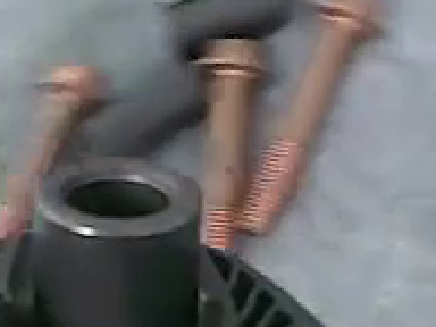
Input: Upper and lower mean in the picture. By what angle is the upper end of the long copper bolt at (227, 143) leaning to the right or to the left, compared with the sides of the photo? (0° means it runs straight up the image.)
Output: 5 deg to the right.
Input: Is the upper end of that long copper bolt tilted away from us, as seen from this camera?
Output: Yes.
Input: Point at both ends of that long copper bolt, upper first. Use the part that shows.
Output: (236, 38) and (217, 248)
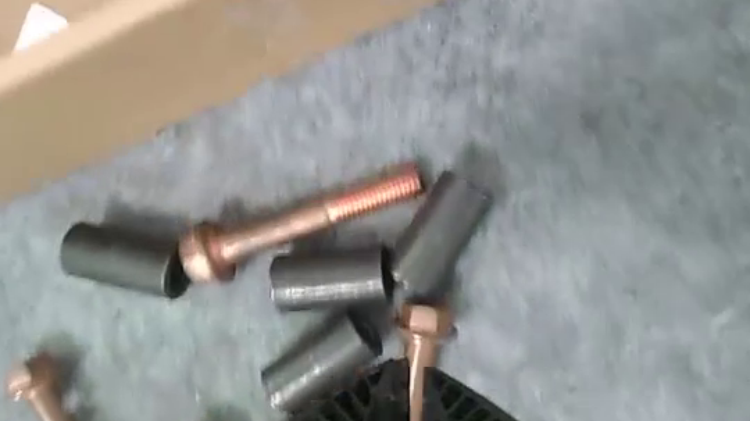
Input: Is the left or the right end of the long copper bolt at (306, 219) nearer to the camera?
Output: The right end.
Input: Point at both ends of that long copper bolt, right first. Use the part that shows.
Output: (421, 178) and (182, 263)
